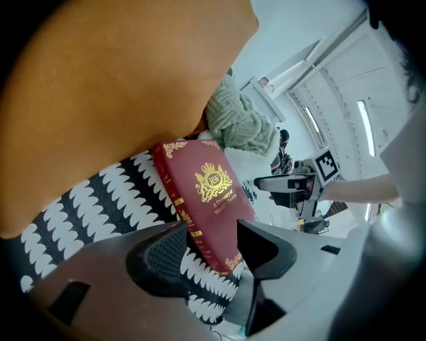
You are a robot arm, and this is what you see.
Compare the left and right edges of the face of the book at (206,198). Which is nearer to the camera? Left.
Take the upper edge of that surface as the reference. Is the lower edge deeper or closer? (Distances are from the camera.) Closer.
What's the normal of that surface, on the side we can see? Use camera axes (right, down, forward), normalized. x=0.59, y=-0.38, z=-0.71
